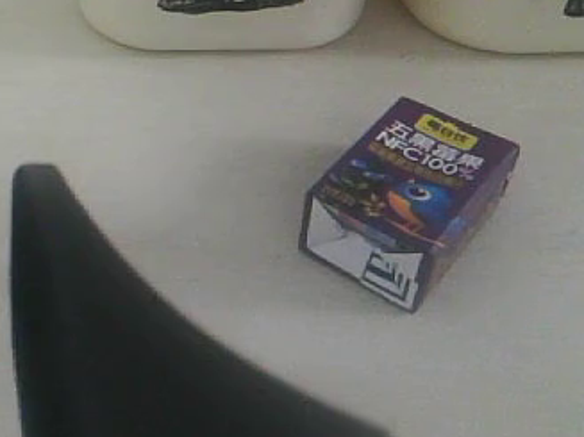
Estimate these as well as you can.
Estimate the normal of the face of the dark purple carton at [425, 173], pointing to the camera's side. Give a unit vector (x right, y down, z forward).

x=0.14, y=-0.72, z=-0.68

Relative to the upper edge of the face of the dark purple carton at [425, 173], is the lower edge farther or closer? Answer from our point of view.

Closer.

